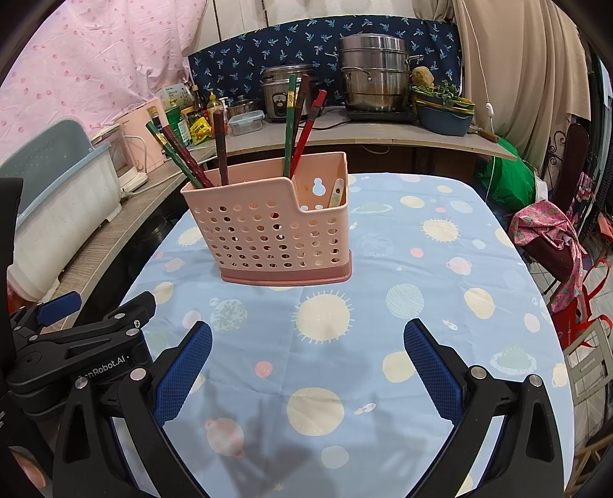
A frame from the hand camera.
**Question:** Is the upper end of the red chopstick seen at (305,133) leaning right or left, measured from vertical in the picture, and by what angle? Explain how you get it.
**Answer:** Ends: upper (323,89); lower (289,177)
Result: 21° right

